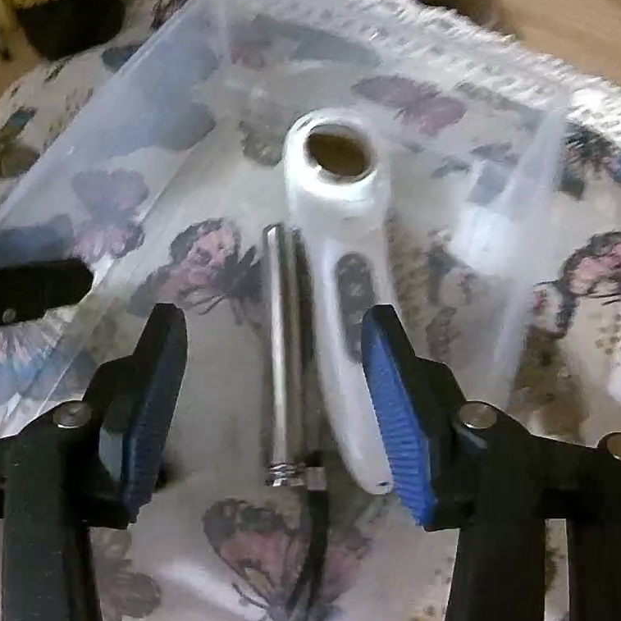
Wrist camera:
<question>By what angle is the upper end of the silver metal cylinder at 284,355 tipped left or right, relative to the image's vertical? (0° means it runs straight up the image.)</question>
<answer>Left by 1°</answer>
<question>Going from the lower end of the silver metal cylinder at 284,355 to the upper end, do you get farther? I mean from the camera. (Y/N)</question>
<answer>Y</answer>
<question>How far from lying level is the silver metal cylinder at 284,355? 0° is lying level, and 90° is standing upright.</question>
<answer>3°</answer>
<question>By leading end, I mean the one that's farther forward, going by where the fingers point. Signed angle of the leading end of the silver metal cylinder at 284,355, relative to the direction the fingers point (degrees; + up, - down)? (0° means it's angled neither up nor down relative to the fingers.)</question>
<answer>45</answer>
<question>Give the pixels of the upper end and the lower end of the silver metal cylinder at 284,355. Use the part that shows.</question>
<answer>281,224 and 286,485</answer>
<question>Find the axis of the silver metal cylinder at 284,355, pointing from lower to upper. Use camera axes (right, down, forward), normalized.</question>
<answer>[-0.04, -0.95, 0.30]</answer>
